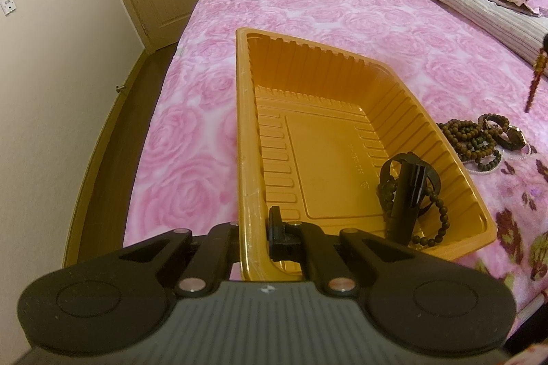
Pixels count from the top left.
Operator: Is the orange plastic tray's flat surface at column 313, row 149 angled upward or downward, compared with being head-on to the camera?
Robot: up
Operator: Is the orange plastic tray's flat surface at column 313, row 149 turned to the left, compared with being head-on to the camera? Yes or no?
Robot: no
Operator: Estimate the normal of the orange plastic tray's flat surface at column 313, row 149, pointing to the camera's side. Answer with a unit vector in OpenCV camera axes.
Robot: (0.27, -0.56, -0.78)
